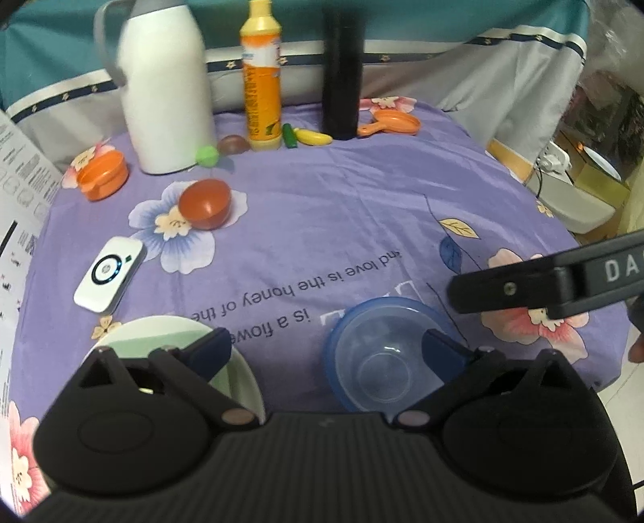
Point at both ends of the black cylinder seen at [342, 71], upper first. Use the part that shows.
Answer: [345, 4] and [339, 140]
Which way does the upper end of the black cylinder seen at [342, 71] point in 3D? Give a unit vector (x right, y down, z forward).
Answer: [0.01, -0.66, -0.75]
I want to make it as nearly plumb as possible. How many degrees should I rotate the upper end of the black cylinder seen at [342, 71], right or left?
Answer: Turn it 1° right
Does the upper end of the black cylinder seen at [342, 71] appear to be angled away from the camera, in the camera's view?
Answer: No
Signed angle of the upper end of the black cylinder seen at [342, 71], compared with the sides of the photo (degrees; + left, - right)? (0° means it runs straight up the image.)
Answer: -3
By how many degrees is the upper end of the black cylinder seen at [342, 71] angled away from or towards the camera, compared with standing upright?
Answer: 3° away from the camera
